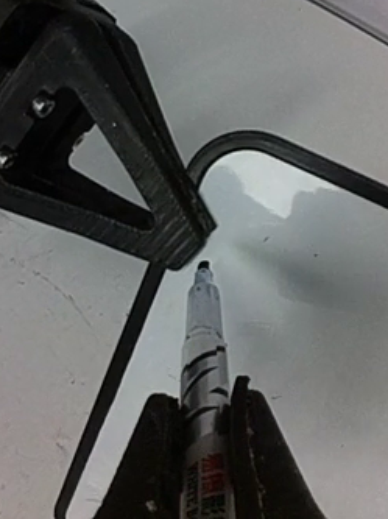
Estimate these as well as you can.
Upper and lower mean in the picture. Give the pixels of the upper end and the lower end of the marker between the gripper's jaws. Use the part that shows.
(203,262) and (206,518)
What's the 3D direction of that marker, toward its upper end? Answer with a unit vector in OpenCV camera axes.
x=0.01, y=-0.49, z=0.87
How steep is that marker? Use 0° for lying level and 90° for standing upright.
30°
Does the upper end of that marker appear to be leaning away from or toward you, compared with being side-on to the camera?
Away
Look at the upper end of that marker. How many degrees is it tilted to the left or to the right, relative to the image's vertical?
1° left
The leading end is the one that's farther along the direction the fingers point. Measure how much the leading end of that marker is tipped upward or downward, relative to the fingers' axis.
9° down
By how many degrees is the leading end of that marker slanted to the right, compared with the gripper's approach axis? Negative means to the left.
0
